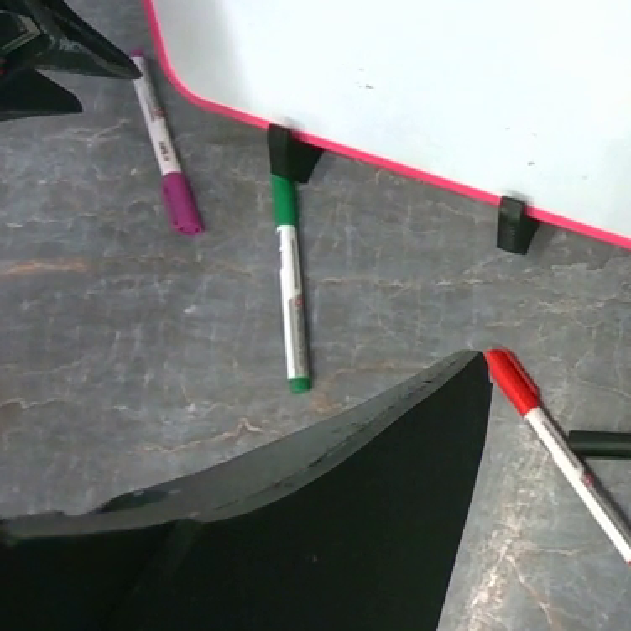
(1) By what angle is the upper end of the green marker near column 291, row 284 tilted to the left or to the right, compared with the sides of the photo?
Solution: left by 4°
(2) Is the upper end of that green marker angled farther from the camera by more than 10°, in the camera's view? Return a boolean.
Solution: true
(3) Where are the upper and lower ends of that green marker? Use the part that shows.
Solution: column 283, row 175 and column 299, row 392
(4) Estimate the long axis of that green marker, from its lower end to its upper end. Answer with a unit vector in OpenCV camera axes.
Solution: (-0.08, -0.95, 0.30)
